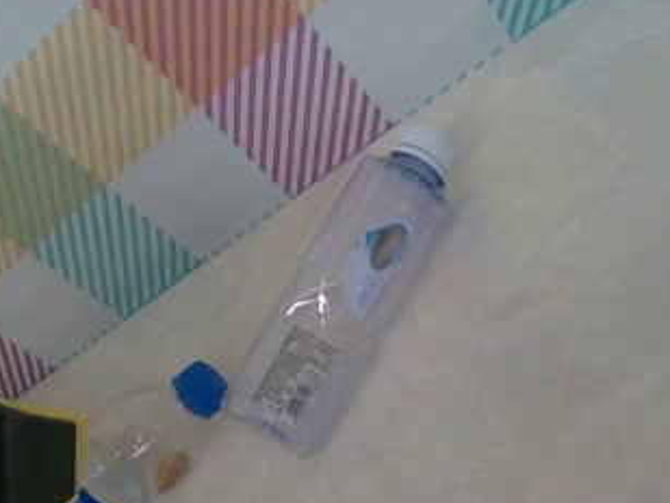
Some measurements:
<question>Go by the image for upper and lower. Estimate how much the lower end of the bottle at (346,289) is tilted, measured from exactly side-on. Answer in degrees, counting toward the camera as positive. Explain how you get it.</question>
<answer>Ends: lower (264,436); upper (435,130)
Axis, upper to lower (right, down, forward): (-0.47, 0.79, -0.40)
Result: 23</answer>
